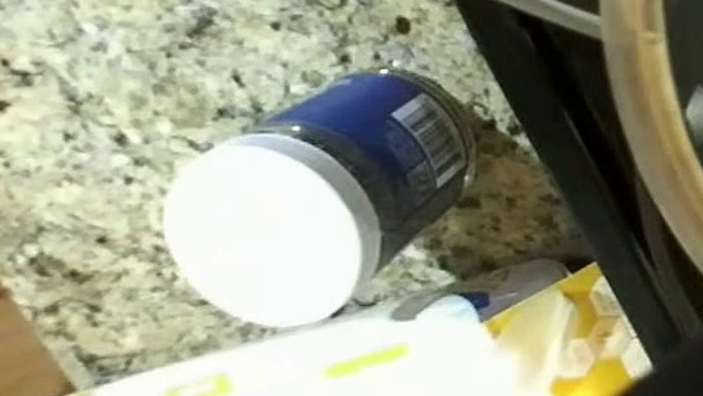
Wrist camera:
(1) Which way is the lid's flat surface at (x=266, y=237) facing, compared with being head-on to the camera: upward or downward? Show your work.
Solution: Normal (right, down, forward): [-0.47, 0.37, -0.81]
Result: Downward
